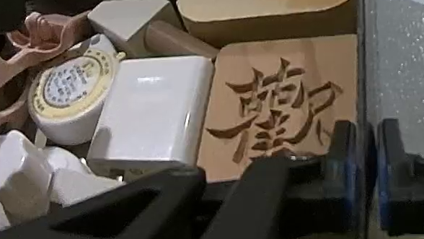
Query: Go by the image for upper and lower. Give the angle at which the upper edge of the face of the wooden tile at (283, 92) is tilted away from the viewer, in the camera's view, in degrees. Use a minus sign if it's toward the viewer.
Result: 38
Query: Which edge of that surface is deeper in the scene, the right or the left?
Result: left
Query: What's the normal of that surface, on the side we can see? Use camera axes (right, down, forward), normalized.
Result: [-0.30, -0.57, -0.77]
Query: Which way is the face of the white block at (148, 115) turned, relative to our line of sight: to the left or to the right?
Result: left
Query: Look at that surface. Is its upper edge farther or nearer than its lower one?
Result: farther
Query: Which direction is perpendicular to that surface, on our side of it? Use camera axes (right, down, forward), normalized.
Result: [-0.30, -0.56, -0.77]
